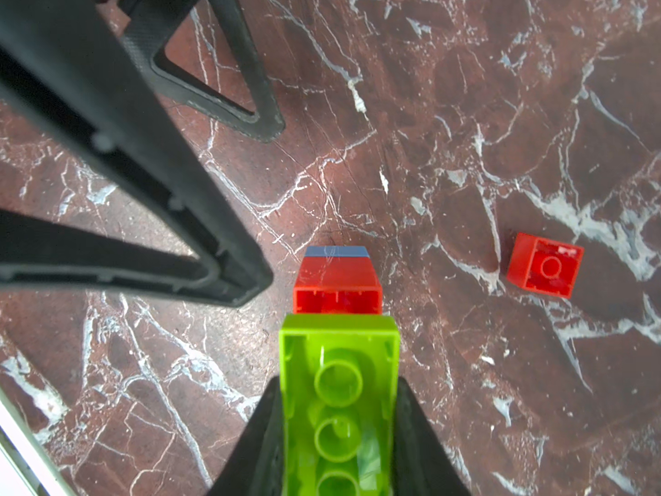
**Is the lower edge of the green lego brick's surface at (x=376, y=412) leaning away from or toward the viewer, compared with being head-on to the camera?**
Away.

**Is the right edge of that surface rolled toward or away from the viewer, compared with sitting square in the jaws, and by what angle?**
Toward by 2°.

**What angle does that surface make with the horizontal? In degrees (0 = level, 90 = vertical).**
5°.

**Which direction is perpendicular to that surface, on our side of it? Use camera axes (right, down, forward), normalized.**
(-0.06, 0.23, -0.97)

